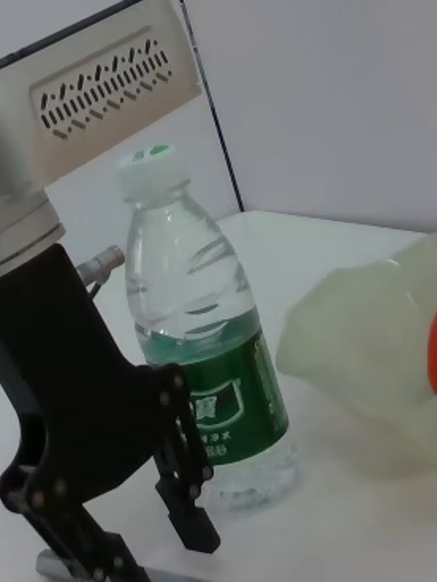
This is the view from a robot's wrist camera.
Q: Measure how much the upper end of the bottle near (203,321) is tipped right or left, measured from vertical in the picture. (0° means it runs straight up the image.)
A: left by 21°
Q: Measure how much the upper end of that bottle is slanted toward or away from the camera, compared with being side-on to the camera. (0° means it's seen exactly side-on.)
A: toward the camera by 12°
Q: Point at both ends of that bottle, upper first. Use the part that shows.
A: (138,152) and (272,501)
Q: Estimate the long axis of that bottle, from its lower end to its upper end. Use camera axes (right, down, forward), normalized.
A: x=-0.35, y=-0.92, z=-0.18
